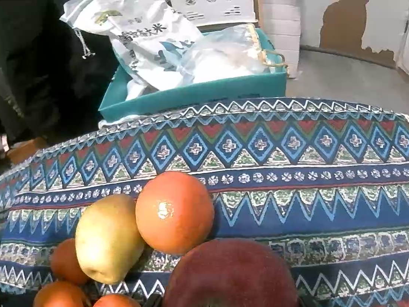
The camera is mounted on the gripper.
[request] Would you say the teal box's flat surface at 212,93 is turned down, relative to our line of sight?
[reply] Yes
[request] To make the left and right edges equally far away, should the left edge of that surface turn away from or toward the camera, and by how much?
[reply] Turn it 3° away from the camera
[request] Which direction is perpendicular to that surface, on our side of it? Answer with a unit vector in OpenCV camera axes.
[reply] x=0.04, y=0.72, z=-0.69
